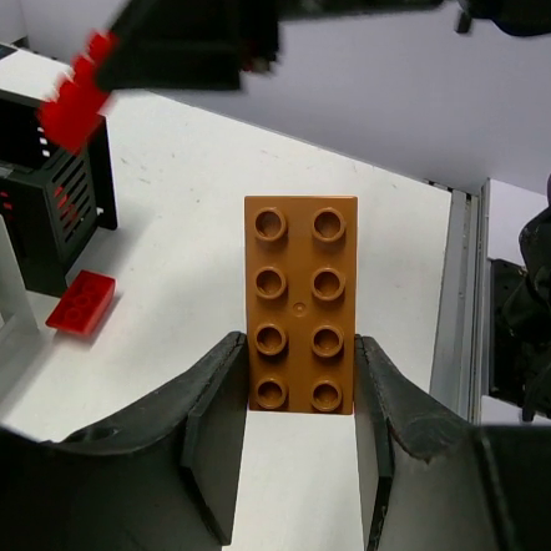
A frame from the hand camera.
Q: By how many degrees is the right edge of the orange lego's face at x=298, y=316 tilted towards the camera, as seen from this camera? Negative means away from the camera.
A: 7
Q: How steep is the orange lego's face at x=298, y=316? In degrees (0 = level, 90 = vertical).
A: 52 degrees
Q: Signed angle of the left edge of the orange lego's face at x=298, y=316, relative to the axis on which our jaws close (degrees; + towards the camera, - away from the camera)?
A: -4
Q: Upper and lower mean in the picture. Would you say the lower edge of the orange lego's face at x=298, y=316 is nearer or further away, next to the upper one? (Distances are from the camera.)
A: Further away
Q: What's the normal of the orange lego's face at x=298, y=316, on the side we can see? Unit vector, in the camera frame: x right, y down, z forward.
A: [-0.17, 0.11, -0.98]
